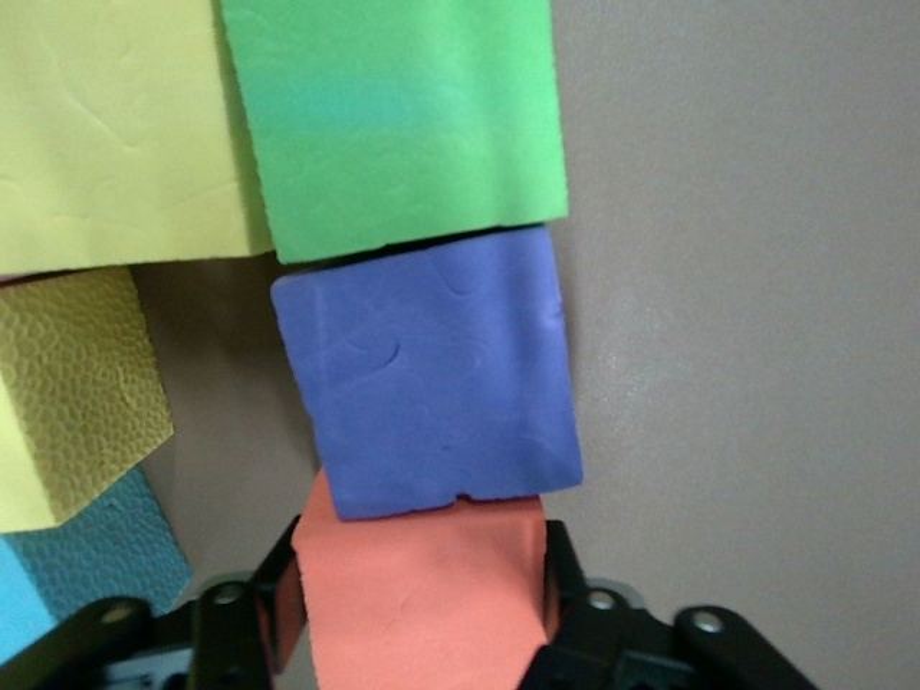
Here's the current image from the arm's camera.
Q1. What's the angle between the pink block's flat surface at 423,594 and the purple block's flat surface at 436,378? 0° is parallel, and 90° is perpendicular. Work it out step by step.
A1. Normal (right, down, forward): (0.02, 0.25, -0.97)
Other normal: (-0.09, 0.27, -0.96)
Result: 7 deg.

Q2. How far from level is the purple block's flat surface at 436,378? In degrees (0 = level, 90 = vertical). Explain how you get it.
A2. Normal (right, down, forward): (-0.09, 0.27, -0.96)
Up: (-0.07, 0.27, -0.96)
Result: 1 deg.

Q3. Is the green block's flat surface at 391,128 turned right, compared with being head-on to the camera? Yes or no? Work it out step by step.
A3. Normal (right, down, forward): (-0.07, 0.30, -0.95)
Result: No.

